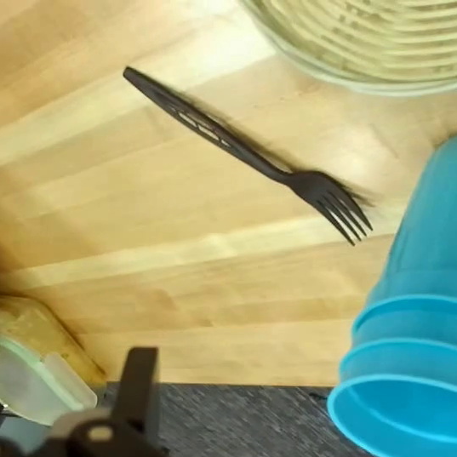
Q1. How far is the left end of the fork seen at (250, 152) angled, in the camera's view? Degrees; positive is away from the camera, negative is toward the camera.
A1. -2

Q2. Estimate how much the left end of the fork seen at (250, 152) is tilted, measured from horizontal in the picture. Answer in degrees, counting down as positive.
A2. -31

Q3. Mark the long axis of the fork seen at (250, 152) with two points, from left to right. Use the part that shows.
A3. (122, 73) and (374, 227)

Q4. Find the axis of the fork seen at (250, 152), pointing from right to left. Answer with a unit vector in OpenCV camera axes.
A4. [-0.86, -0.51, -0.06]

